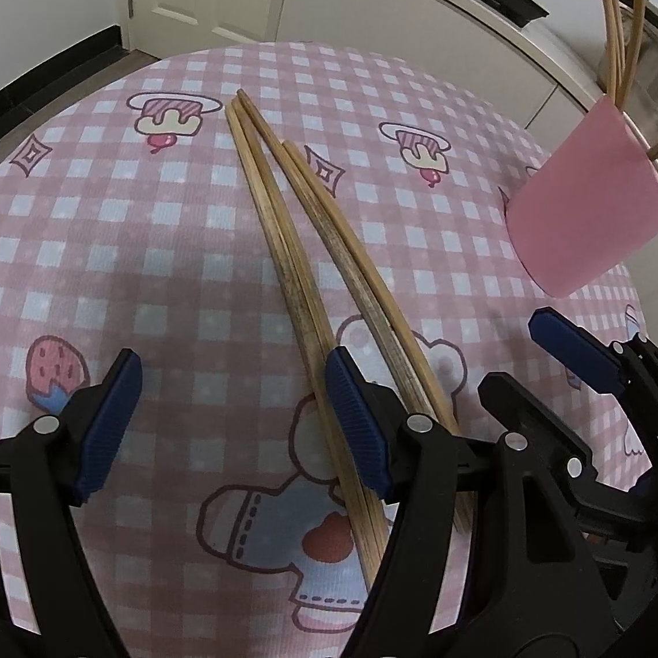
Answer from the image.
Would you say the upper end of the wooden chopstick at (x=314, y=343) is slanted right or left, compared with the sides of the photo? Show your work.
Ends: upper (x=231, y=100); lower (x=376, y=585)
Result: left
